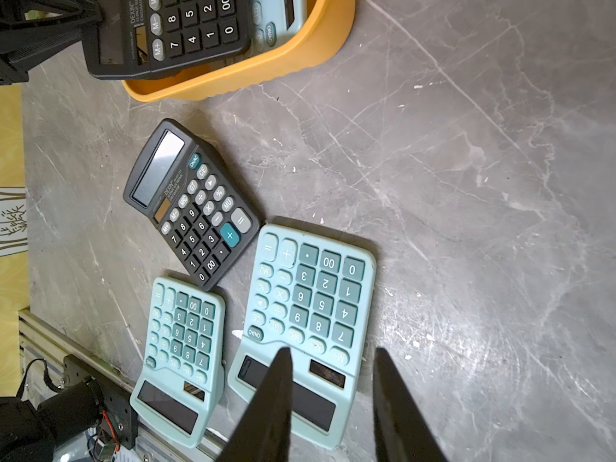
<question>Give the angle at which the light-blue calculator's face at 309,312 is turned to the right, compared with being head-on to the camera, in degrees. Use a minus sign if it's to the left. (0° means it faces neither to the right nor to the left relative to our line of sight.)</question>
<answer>-30</answer>
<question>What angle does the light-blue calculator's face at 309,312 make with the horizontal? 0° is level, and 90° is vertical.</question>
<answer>8 degrees.</answer>
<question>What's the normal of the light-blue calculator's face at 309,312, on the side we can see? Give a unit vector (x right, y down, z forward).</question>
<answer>(-0.50, 0.02, -0.87)</answer>
